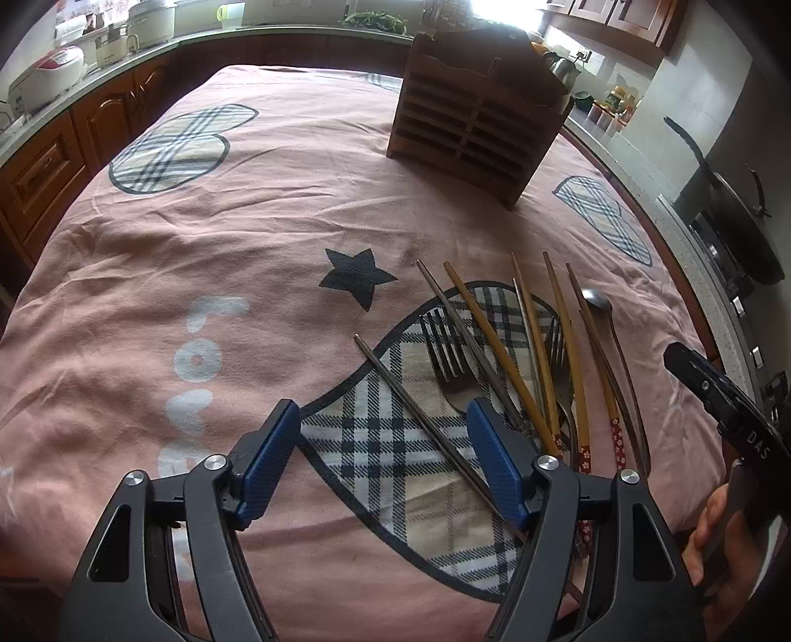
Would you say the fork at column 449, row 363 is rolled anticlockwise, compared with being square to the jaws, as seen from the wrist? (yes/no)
Yes.
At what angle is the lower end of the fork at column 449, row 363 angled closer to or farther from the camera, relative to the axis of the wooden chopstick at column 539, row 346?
Farther from the camera by 9 degrees.
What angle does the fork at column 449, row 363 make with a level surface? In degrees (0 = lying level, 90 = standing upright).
0 degrees.
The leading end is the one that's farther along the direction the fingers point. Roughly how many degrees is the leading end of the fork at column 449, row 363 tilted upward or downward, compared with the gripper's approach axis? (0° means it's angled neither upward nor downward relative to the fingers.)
Upward by 47 degrees.
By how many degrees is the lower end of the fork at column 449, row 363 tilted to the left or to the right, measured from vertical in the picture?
To the right by 23 degrees.
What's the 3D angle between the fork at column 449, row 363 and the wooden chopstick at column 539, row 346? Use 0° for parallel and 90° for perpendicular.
20 degrees.
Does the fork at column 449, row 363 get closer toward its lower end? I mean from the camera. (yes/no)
Yes.
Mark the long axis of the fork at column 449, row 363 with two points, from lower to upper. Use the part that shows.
column 471, row 414 and column 427, row 312
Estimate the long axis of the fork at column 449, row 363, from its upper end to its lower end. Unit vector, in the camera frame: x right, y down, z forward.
x=0.33, y=0.84, z=-0.42
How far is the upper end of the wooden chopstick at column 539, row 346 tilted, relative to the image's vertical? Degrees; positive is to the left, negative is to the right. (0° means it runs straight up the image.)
13
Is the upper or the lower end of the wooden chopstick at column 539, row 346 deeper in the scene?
The upper end.
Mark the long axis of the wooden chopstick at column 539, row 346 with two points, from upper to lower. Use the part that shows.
column 512, row 252 and column 556, row 442
